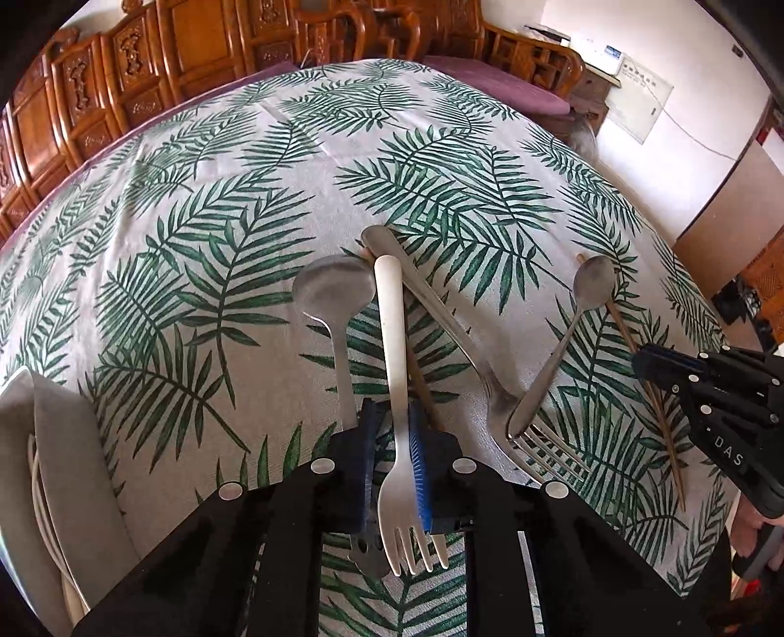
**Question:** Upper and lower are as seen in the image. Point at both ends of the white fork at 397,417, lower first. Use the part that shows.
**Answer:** 403,575 and 391,255

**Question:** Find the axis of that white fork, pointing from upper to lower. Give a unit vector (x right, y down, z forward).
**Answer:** x=0.03, y=0.91, z=-0.41

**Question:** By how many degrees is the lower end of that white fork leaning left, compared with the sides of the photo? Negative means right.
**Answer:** -2

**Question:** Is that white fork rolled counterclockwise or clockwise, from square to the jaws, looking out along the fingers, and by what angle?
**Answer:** 2° counterclockwise

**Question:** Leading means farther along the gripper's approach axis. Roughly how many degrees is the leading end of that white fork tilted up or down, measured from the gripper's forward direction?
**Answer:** 53° up

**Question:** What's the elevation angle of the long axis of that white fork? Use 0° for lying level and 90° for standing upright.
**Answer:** 4°

